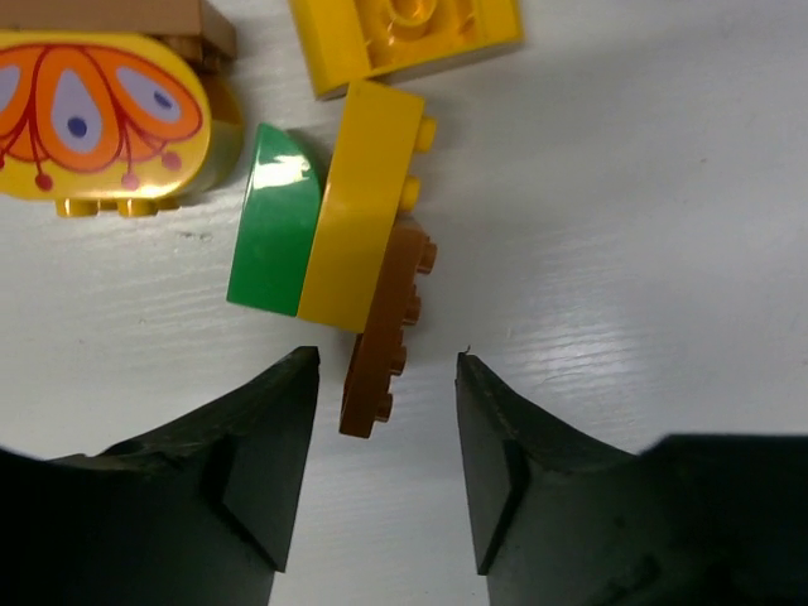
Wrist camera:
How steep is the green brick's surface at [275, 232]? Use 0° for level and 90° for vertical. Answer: 1 degree.
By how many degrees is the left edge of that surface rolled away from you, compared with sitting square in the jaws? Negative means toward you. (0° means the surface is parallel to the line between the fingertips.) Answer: -5
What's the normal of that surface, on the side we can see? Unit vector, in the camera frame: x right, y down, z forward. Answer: x=0.07, y=0.27, z=-0.96
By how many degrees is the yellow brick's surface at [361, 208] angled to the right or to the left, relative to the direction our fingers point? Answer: Right by 7 degrees.
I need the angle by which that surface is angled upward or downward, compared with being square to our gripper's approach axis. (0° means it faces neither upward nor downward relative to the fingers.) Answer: Up by 35 degrees.
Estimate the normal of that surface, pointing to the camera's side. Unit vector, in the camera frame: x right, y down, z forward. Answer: x=0.09, y=0.26, z=-0.96
